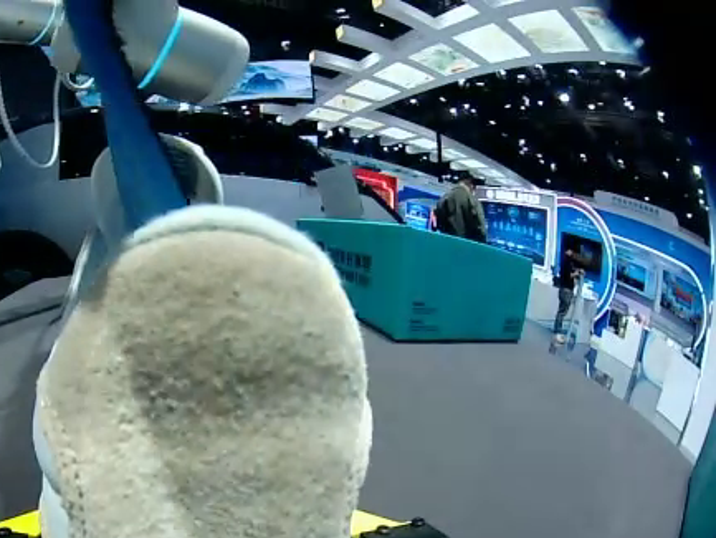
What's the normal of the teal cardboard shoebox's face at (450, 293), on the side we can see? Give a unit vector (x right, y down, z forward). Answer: [0.49, 0.17, -0.85]
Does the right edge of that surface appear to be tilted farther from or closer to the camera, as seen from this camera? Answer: farther
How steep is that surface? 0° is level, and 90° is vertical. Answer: 88 deg
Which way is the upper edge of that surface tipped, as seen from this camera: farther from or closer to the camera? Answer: closer
